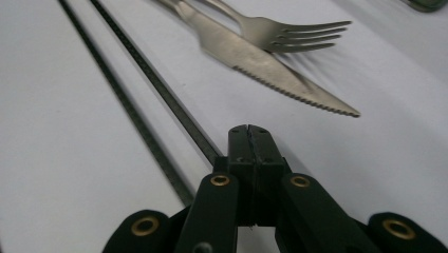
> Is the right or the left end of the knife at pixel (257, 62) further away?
the left end
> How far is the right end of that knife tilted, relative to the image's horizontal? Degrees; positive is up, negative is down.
-31
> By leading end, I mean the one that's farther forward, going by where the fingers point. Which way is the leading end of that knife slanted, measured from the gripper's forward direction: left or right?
left
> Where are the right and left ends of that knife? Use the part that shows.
(354, 122) and (157, 1)
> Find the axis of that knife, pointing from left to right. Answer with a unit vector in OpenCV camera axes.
[0.75, 0.58, -0.31]
